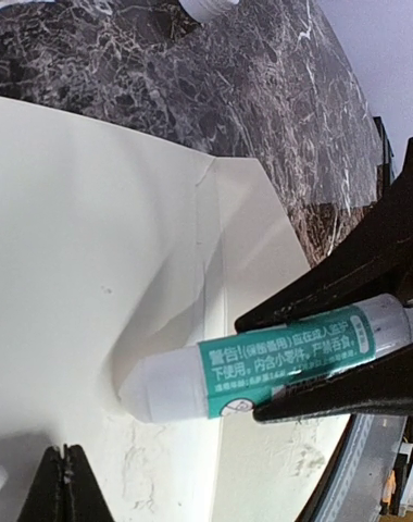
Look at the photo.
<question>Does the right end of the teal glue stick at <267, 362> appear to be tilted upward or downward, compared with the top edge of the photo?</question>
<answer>up</answer>
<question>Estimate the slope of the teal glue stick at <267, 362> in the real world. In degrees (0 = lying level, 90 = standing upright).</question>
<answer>49°</answer>
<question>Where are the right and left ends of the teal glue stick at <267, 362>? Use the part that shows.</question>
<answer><411, 308> and <120, 400></answer>
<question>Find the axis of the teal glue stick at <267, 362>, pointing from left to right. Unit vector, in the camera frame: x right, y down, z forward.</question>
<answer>x=0.95, y=-0.30, z=0.03</answer>
